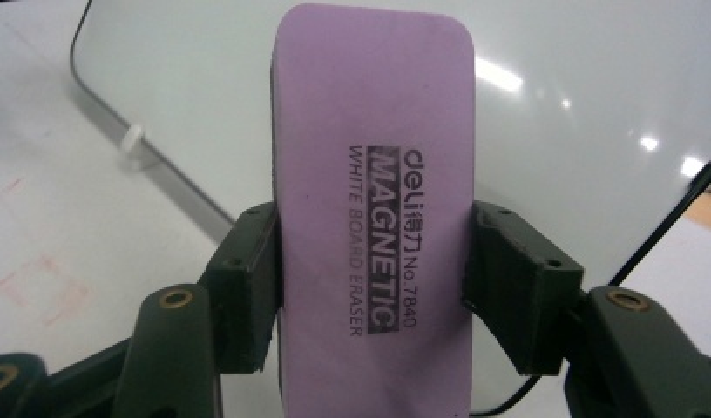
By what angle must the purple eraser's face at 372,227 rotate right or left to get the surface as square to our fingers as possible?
Turn it 6° left
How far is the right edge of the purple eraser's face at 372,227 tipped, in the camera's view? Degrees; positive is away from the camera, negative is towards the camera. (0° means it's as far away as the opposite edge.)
11
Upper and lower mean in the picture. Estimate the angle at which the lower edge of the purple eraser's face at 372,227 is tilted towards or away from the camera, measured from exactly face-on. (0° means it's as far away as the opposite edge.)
6° away from the camera
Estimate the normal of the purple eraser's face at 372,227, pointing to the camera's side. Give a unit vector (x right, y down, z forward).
[0.15, 0.06, -0.99]
